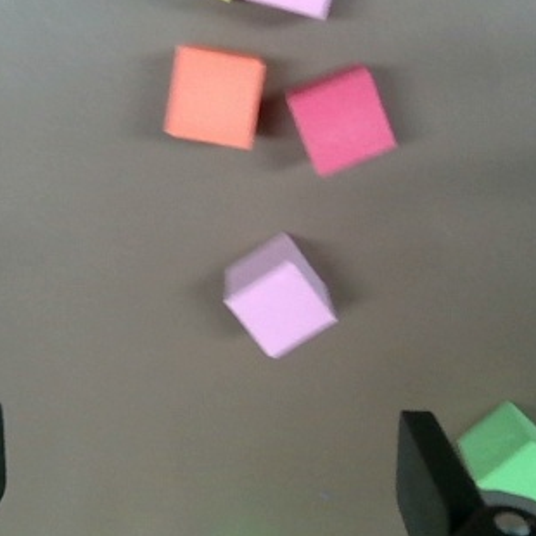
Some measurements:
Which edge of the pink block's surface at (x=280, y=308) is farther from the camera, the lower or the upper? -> the lower edge
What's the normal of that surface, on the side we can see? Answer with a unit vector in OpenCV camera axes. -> (0.02, 0.37, -0.93)
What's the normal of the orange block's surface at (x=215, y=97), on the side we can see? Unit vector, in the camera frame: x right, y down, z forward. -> (0.03, 0.38, -0.93)
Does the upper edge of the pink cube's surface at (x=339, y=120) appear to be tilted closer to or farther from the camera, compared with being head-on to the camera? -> closer
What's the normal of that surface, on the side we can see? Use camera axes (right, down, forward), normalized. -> (0.01, 0.37, -0.93)
